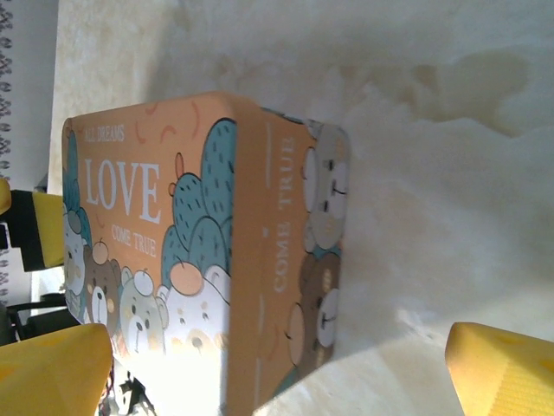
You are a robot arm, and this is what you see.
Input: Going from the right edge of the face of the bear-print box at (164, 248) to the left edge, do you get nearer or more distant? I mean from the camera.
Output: more distant
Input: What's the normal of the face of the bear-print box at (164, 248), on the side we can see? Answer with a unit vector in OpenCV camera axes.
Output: x=-0.68, y=0.06, z=-0.73
